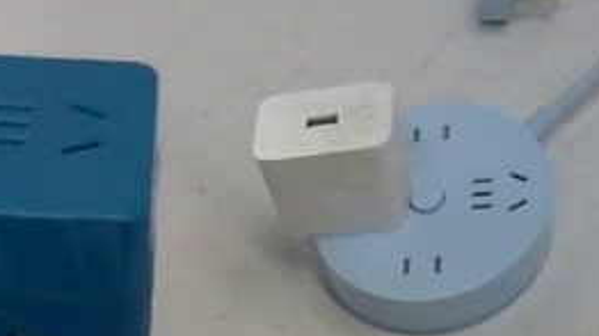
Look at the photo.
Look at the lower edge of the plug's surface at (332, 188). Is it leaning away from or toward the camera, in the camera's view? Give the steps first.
Normal (right, down, forward): [-0.06, 0.79, -0.61]
Result: away
